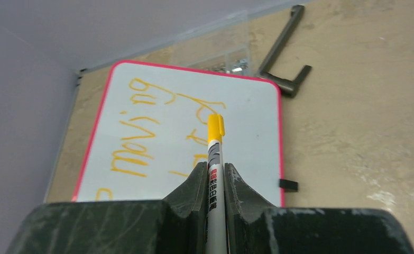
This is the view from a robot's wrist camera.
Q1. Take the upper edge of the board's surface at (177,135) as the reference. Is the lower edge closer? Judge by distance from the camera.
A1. yes

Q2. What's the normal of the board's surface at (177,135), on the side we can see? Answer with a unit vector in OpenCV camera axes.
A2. [0.10, -0.38, -0.92]

